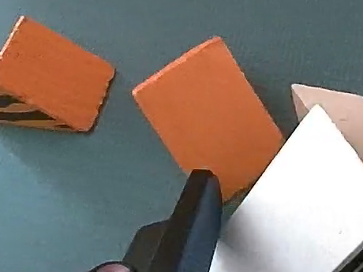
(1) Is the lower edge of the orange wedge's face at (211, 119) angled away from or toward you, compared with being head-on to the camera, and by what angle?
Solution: 7 degrees away from me.
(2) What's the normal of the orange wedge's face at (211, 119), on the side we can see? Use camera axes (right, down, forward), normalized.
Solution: [0.06, 0.15, -0.99]
